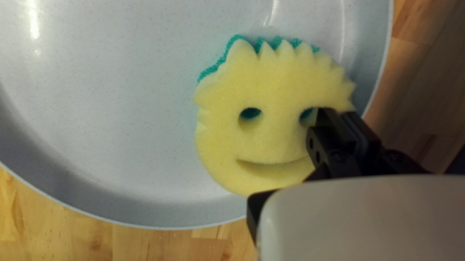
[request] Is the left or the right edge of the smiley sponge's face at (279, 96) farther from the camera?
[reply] Right
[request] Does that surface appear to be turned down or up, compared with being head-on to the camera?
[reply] Down
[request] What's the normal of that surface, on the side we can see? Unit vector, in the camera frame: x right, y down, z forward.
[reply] x=0.07, y=0.42, z=-0.90
